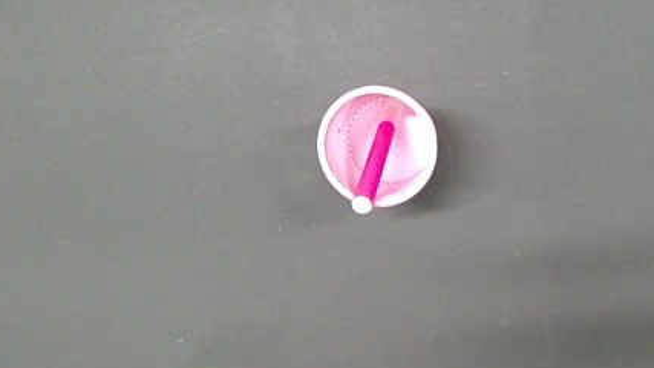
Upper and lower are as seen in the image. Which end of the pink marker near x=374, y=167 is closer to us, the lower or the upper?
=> lower
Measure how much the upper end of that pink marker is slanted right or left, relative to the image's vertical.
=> right by 18°
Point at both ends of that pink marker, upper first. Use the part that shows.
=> x=389, y=121 and x=359, y=213
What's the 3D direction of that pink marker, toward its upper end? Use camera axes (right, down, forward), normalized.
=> (0.27, -0.69, 0.67)
